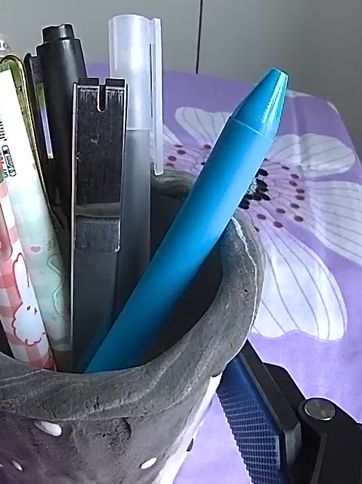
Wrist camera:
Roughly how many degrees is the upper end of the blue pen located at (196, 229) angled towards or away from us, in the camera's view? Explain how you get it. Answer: Ends: upper (279, 70); lower (101, 382)
Axis, lower to upper (right, down, forward): [0.49, -0.84, -0.24]
Result: Towards by 14 degrees
